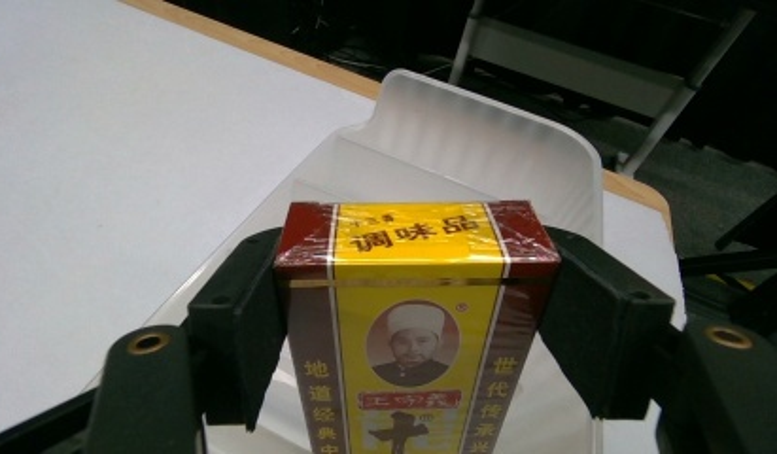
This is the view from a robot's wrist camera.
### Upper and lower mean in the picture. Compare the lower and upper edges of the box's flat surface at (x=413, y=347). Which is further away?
lower

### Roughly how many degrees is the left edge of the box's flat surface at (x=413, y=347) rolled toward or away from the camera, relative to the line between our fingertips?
toward by 1°

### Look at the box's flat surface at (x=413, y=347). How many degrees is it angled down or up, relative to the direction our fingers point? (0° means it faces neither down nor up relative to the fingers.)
down by 13°

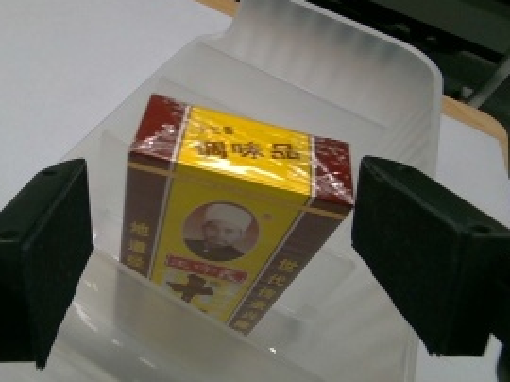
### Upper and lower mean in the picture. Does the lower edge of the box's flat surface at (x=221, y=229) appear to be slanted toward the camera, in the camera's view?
no

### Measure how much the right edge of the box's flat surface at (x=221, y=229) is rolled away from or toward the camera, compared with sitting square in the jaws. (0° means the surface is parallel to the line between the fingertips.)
toward by 10°

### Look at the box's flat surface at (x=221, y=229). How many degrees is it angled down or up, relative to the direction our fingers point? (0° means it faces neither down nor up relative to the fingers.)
down by 29°

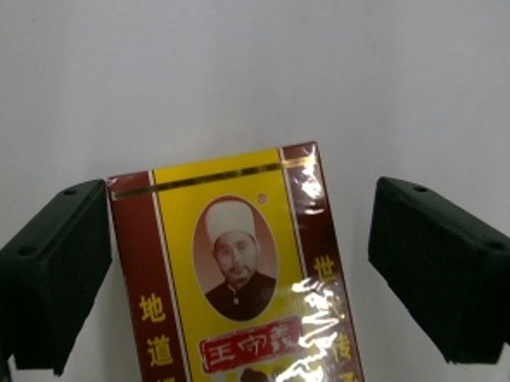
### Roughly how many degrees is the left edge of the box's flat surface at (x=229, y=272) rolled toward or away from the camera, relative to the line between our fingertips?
toward by 7°

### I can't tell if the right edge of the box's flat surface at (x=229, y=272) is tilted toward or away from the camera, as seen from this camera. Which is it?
away

